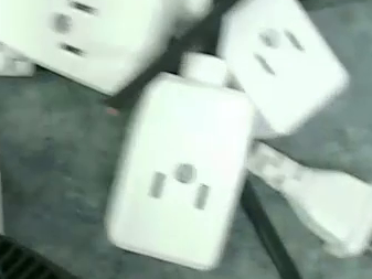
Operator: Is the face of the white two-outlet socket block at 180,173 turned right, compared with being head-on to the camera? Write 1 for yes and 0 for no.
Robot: 1
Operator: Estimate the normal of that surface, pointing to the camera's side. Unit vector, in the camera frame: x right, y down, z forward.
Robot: (0.21, 0.03, -0.98)
